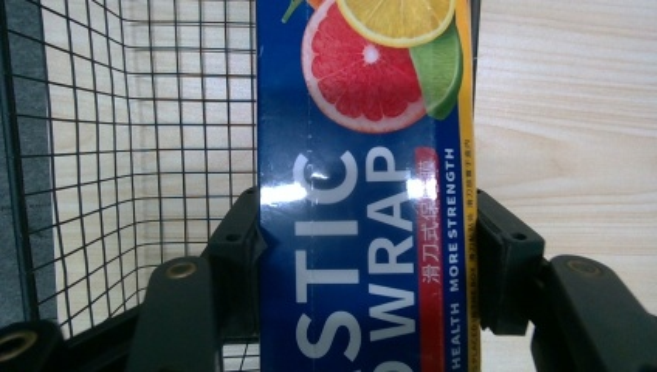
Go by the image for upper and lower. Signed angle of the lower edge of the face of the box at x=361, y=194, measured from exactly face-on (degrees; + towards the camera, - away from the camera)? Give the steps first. Normal (right, down, forward): x=-0.01, y=-0.04, z=-1.00
Result: 1
